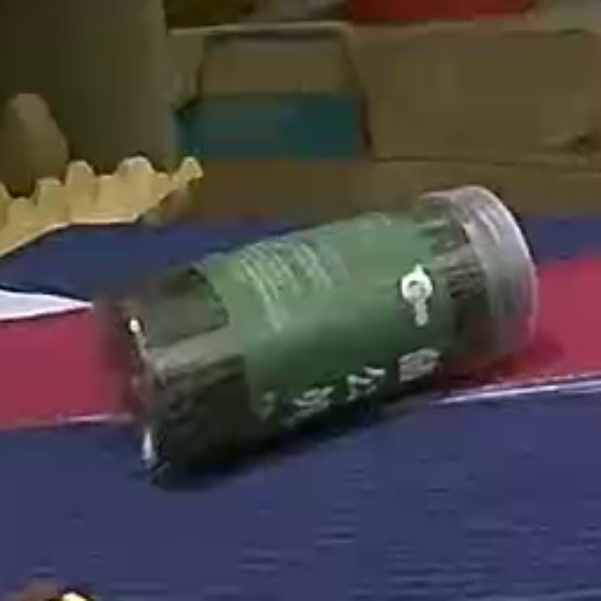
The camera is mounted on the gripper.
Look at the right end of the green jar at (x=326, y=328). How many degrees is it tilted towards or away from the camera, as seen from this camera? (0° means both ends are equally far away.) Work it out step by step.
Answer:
Ends: right (x=533, y=258); left (x=122, y=401)
Axis, left to right (right, down, forward): [0.88, -0.29, 0.38]
Result: 23° away.
